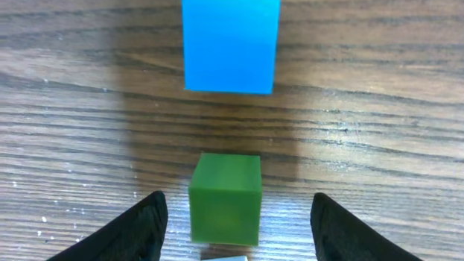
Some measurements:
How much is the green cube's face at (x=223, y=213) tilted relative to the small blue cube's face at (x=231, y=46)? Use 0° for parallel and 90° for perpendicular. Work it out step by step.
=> Normal (right, down, forward): [-0.09, 0.27, -0.96]
Other normal: [-0.10, 0.33, -0.94]
Result: 4 degrees
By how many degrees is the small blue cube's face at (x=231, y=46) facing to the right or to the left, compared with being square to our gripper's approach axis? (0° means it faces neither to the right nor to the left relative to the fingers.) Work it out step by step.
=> Normal (right, down, forward): [-0.10, 0.33, -0.94]
Fingers: [0.04, -0.48, 0.88]
Result: to the left by 4 degrees
